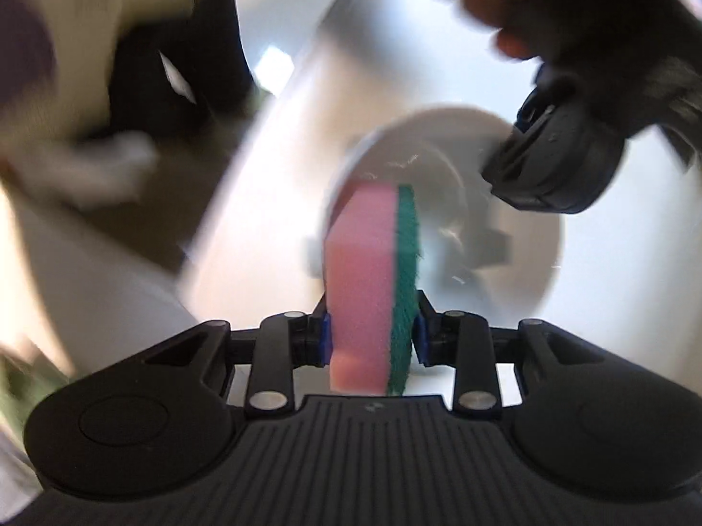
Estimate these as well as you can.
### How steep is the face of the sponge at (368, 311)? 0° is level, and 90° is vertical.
20°

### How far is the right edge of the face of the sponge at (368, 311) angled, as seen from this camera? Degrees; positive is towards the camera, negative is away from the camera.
6

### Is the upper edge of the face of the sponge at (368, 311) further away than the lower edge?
nope

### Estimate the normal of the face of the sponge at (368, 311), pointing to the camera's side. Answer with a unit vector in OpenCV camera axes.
[-0.15, 0.24, -0.96]

